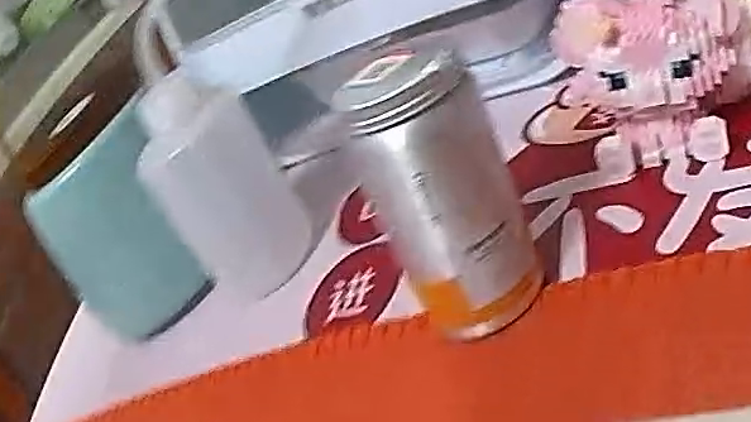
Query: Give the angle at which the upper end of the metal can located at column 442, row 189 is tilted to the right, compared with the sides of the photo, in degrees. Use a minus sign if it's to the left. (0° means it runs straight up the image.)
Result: -23
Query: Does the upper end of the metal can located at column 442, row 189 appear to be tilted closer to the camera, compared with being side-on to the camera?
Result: yes
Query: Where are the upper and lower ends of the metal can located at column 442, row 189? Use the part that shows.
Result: column 387, row 50 and column 505, row 327
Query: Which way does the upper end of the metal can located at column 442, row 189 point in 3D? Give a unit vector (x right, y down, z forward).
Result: (-0.46, -0.81, -0.36)
